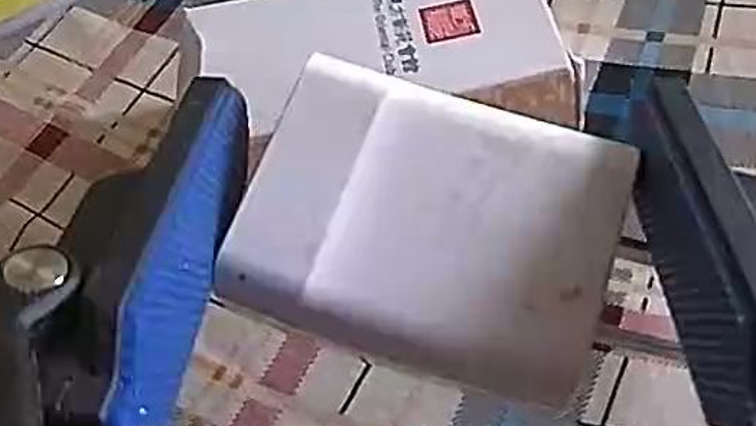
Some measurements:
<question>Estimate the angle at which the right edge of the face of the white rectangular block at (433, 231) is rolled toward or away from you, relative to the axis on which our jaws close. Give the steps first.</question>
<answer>Normal (right, down, forward): x=-0.04, y=-0.29, z=-0.96
Line between the fingertips: x=1.00, y=0.01, z=-0.06
Result: 0°</answer>
